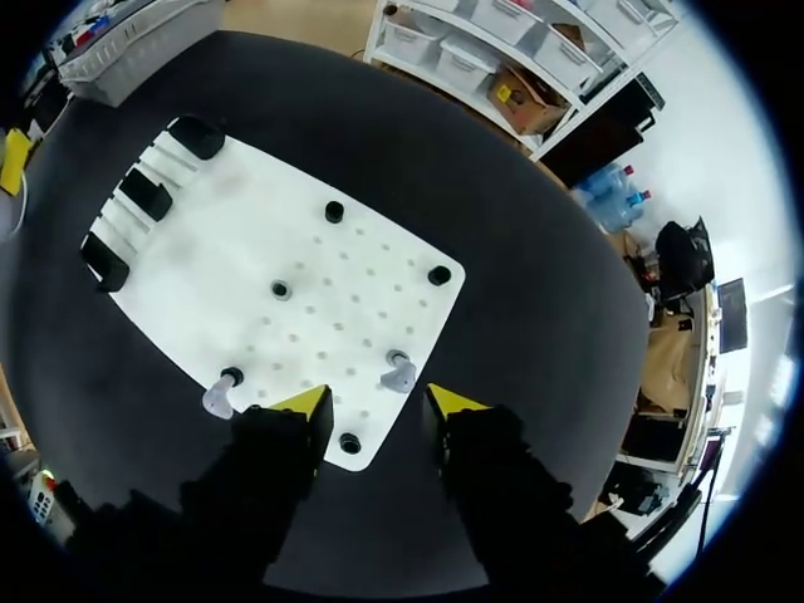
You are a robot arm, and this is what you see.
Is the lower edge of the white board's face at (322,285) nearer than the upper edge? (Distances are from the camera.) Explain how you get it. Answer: Normal (right, down, forward): (0.28, -0.14, -0.95)
Result: Yes
